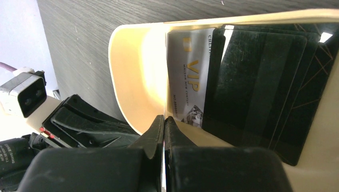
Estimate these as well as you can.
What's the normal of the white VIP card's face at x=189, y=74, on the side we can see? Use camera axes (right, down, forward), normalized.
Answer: x=-0.64, y=0.34, z=-0.68
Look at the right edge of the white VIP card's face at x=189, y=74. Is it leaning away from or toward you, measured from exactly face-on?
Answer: toward me
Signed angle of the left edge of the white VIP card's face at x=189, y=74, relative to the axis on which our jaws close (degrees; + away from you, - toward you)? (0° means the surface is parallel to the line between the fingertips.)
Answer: 41
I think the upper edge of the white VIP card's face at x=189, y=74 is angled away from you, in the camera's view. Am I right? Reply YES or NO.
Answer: NO
